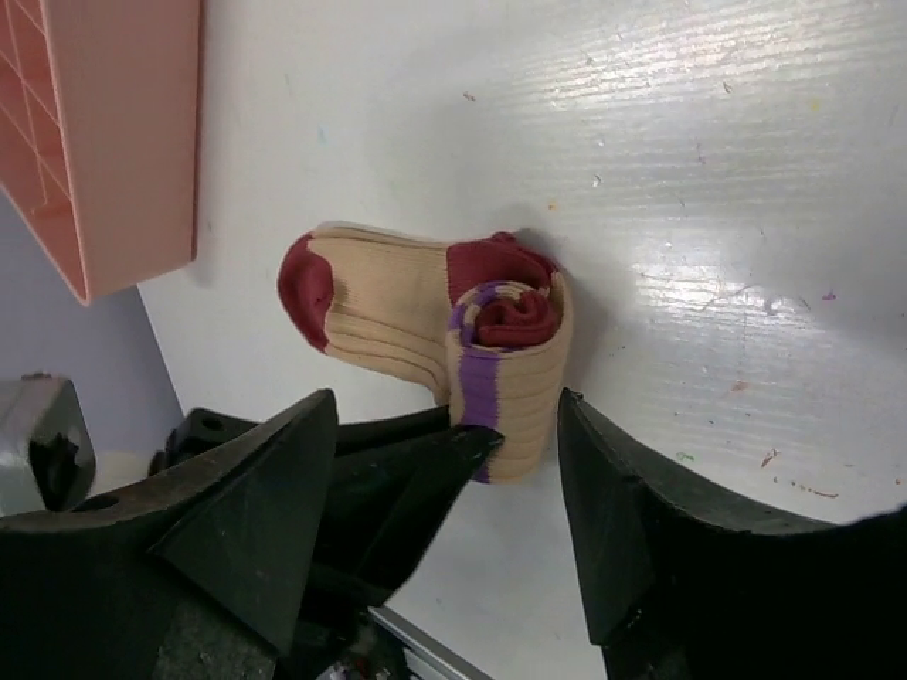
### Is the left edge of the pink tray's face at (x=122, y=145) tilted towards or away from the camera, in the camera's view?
Towards the camera.

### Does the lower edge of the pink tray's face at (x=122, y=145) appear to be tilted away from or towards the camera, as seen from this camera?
Away from the camera.

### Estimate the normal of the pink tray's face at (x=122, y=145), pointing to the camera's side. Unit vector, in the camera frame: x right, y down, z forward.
(0.77, 0.61, -0.15)

